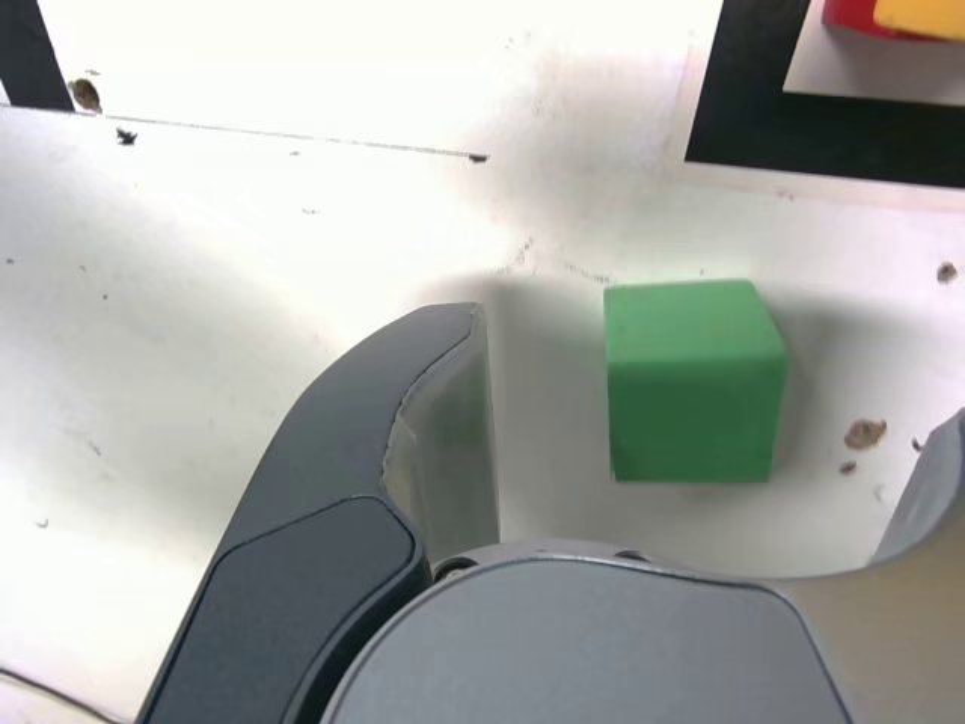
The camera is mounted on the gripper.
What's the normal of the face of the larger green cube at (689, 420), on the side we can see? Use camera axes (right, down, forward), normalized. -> x=-0.13, y=0.52, z=-0.85
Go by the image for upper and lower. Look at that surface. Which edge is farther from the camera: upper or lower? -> lower
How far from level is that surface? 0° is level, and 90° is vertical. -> 2 deg
